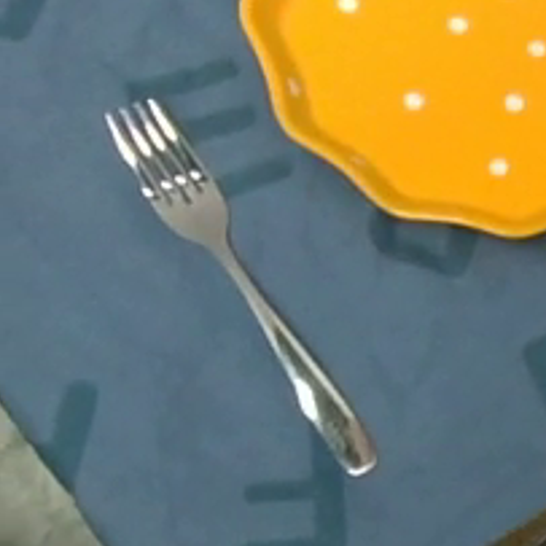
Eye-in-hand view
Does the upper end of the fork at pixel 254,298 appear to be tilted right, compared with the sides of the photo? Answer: No
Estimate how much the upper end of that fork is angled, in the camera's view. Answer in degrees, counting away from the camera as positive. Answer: 20
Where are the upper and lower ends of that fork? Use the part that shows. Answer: 127,105 and 368,471
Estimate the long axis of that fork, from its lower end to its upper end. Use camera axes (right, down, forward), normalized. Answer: x=-0.47, y=-0.81, z=0.35
